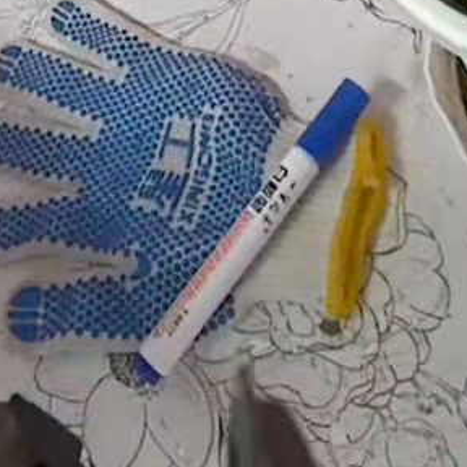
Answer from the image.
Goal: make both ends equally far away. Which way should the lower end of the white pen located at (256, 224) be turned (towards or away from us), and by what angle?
Turn it away from us by 2 degrees

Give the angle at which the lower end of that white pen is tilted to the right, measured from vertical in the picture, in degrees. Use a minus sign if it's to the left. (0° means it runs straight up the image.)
-37

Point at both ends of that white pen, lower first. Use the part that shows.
(148, 368) and (360, 86)

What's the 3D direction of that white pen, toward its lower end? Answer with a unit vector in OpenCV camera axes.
[-0.65, 0.76, -0.02]

